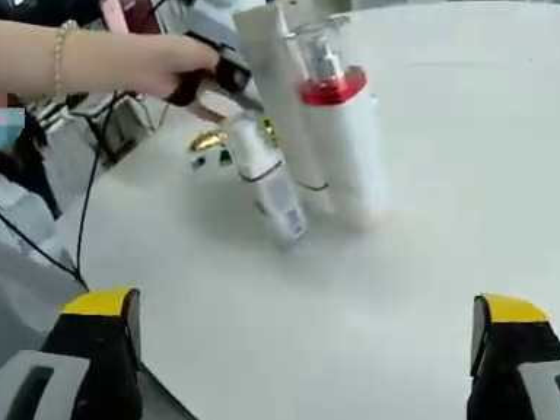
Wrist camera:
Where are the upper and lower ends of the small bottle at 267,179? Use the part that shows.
237,116 and 298,242
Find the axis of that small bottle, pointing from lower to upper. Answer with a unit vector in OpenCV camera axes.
x=-0.36, y=-0.73, z=-0.58
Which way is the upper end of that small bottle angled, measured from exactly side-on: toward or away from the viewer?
toward the viewer
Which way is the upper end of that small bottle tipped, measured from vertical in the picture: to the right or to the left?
to the left
